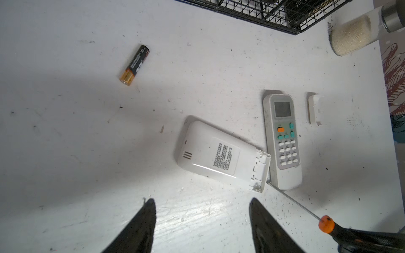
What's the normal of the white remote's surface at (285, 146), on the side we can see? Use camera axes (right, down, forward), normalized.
(0.39, -0.06, -0.92)
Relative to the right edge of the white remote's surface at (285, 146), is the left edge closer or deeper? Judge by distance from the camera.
Closer.
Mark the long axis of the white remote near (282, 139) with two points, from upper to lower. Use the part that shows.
(276, 93) and (289, 190)
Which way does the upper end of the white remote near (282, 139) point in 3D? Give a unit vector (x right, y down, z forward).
(-0.12, -0.99, 0.02)
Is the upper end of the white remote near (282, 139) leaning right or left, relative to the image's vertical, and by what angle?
Left by 8 degrees.
